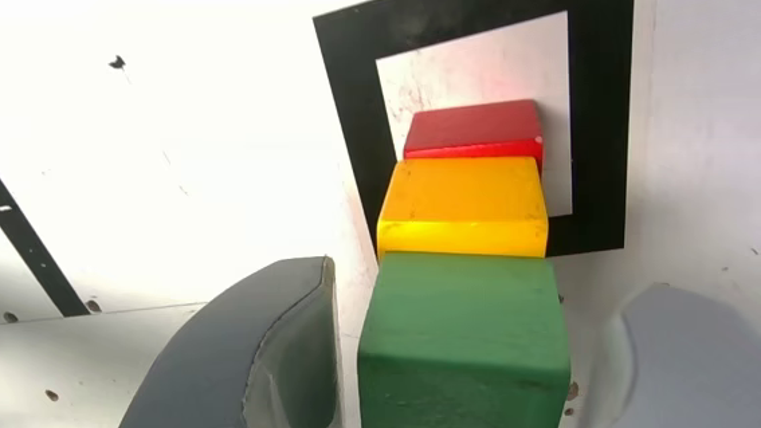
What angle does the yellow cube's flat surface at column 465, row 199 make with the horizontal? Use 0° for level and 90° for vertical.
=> 89°.
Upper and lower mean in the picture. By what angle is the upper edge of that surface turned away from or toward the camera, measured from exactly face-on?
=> 63° away from the camera.
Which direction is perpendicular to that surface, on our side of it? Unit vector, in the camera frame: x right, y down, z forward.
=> x=-0.08, y=-0.88, z=-0.47
